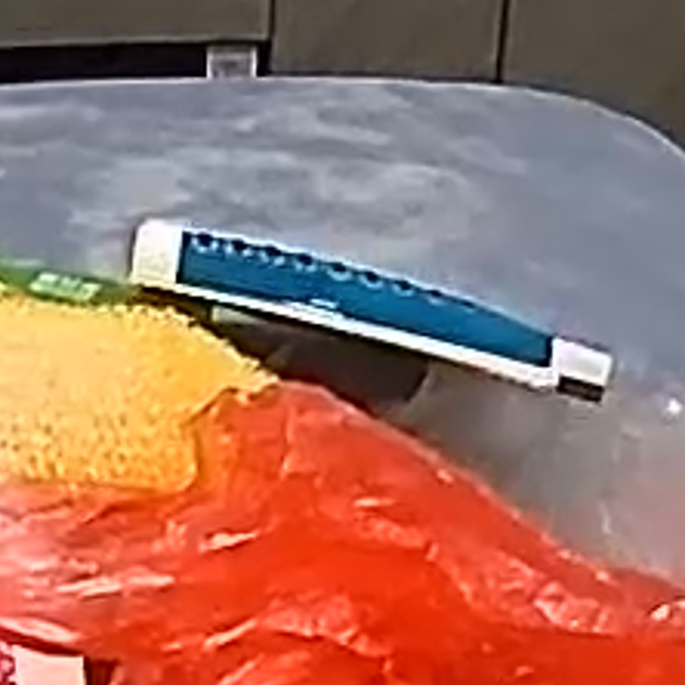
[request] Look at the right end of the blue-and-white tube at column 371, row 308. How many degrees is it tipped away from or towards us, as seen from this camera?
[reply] 5° away from us
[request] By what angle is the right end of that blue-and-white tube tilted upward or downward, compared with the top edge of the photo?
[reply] 15° downward
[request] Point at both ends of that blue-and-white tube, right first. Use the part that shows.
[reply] column 610, row 376 and column 130, row 249
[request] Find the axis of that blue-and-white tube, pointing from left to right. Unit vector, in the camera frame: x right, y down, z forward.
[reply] x=0.97, y=0.24, z=0.07
